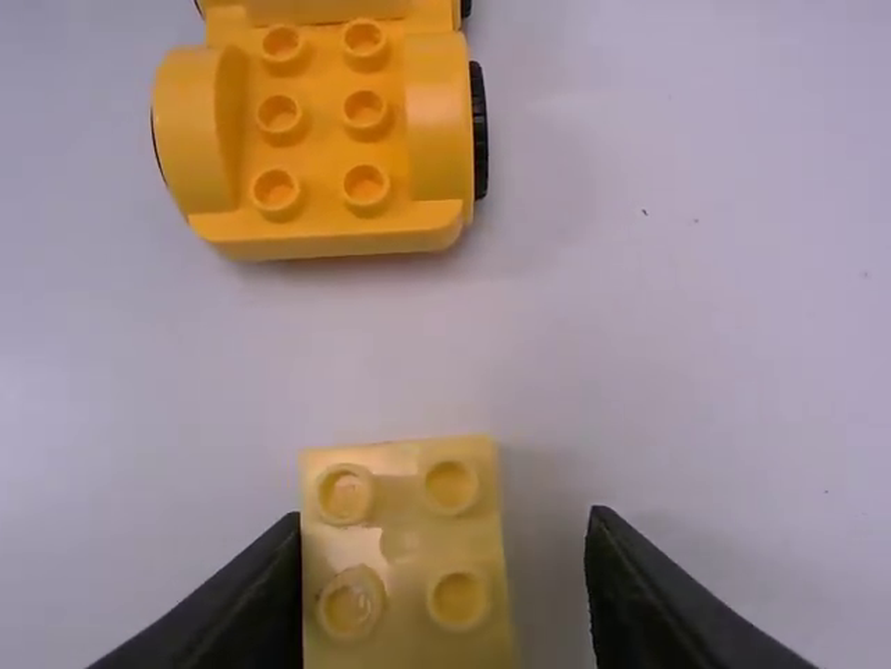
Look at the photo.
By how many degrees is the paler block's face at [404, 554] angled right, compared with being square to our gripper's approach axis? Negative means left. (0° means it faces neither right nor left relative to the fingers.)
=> 4
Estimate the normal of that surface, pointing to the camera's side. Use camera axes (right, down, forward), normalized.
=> (0.03, -0.30, -0.95)
